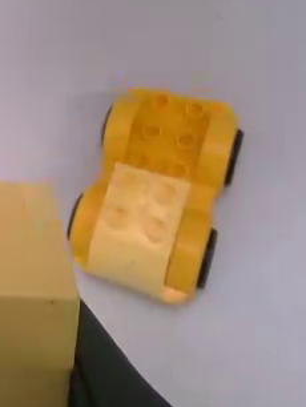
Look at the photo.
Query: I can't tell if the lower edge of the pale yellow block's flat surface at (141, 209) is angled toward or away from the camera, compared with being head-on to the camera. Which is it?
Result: Toward the camera
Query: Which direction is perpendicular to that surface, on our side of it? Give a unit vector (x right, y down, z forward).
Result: [-0.01, -0.23, -0.97]
